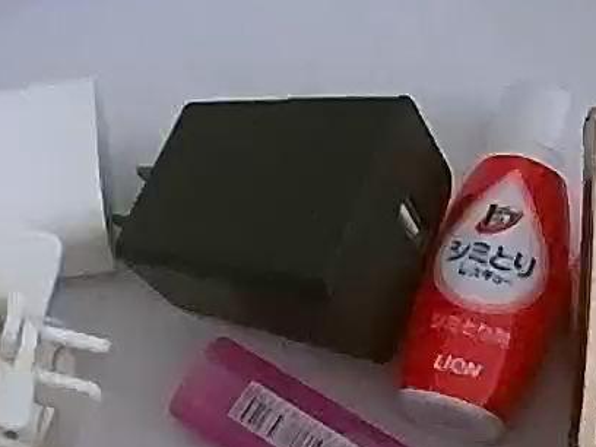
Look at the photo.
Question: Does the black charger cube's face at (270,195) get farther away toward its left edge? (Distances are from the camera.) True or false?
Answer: True

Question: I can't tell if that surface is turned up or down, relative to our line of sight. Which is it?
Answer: Up

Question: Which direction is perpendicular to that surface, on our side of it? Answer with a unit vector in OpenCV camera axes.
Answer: x=-0.44, y=-0.52, z=-0.73

